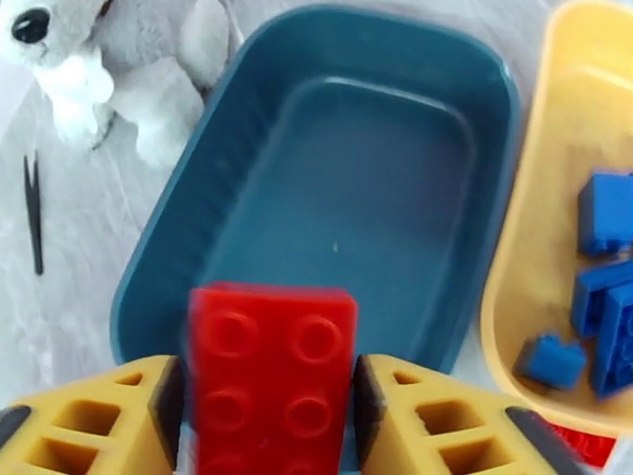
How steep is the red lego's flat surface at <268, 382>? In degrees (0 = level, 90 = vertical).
26°

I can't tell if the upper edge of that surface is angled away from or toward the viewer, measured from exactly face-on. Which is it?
Toward

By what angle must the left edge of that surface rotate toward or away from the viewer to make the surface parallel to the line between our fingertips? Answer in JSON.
{"turn": "none", "degrees": 0}

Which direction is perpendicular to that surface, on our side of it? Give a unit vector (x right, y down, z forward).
[0.11, 0.09, -0.99]

